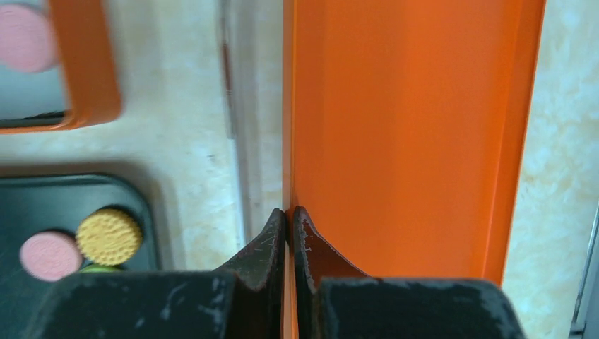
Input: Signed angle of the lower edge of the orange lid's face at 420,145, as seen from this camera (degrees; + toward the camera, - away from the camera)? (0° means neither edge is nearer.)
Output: -3
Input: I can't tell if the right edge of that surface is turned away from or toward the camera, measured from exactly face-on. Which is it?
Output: away from the camera
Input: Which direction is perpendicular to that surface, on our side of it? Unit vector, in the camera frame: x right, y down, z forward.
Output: (0.33, 0.11, -0.94)
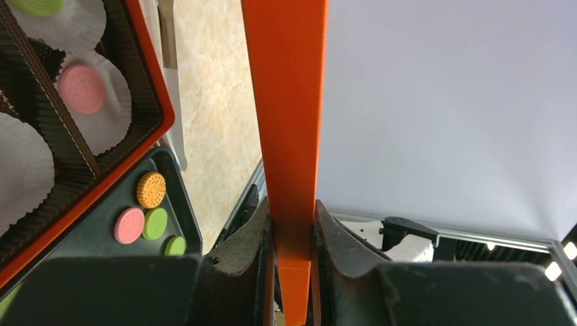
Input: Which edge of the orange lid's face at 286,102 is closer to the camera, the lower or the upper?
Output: the upper edge
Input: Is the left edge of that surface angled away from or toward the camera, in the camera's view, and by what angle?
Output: 5 deg away from the camera
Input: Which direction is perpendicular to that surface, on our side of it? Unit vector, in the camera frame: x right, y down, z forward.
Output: (-0.06, 0.71, -0.70)
